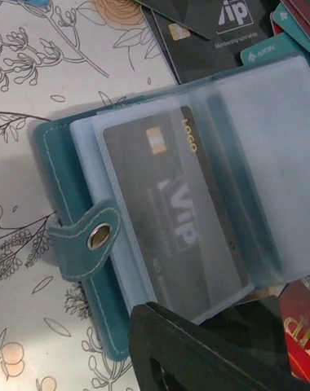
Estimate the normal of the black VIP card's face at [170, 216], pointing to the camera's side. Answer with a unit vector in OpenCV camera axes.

(0.73, -0.13, -0.68)

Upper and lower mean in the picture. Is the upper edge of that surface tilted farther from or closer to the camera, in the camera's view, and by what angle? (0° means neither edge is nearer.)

Farther from the camera by 7°.

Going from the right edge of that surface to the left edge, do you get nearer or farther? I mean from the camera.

Nearer.

